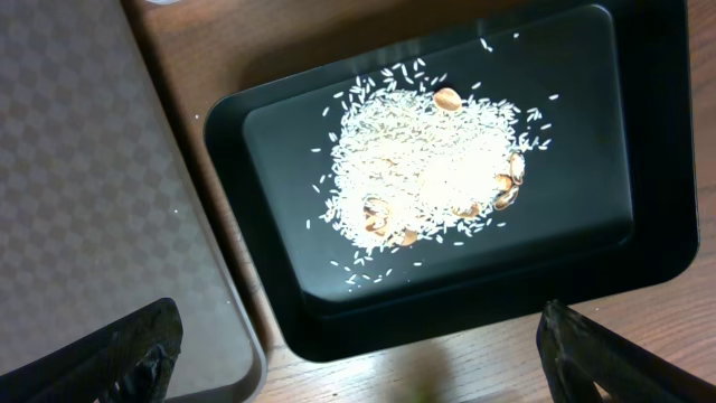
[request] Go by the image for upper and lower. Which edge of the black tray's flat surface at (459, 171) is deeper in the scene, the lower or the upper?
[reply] The lower edge
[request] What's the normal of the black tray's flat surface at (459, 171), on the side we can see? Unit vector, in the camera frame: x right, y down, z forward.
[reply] x=-0.02, y=0.27, z=-0.96
